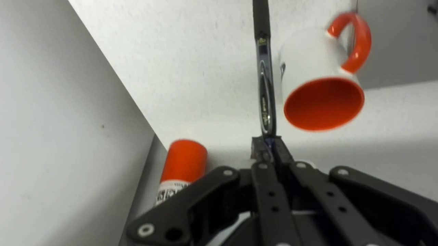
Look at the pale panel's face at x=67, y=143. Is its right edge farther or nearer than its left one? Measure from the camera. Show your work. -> Normal (right, down, forward): [0.97, -0.03, -0.26]
Result: Farther
